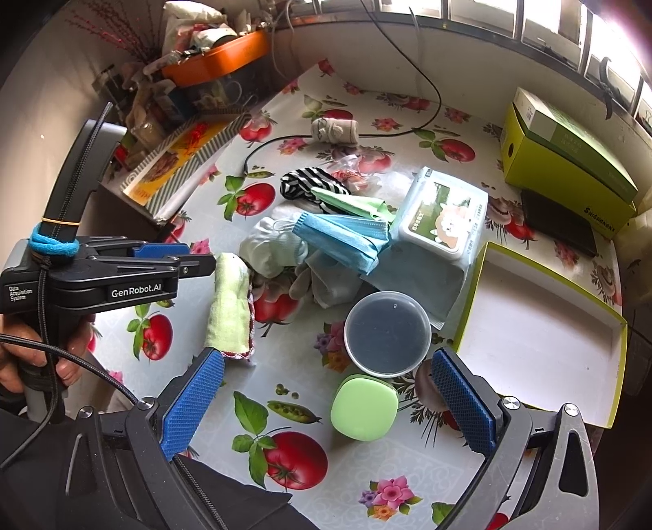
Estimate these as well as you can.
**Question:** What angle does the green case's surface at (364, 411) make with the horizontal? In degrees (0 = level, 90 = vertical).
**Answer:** 1 deg

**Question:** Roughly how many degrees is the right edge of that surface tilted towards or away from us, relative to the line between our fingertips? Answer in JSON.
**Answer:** {"direction": "towards", "degrees": 9}

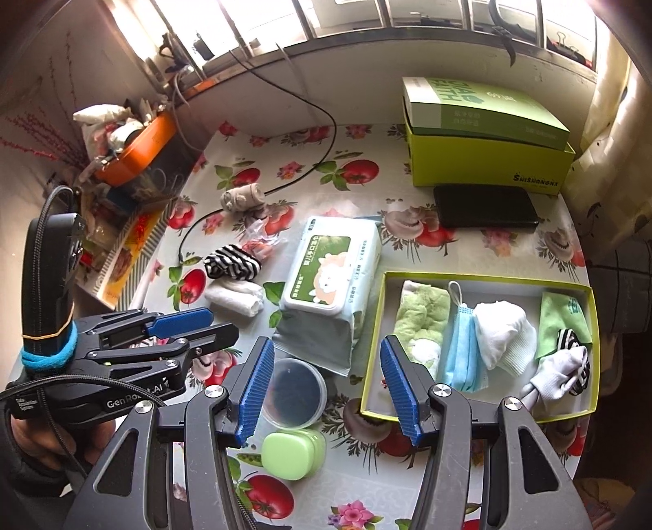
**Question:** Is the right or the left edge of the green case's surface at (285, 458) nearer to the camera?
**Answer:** Right

